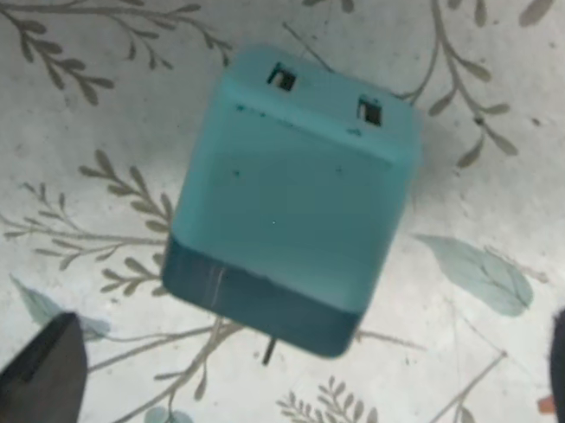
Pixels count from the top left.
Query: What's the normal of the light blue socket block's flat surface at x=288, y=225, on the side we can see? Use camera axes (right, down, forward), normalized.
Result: [-0.16, 0.51, -0.84]
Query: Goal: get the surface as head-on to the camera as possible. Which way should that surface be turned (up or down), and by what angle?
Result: Turn it up by 32°
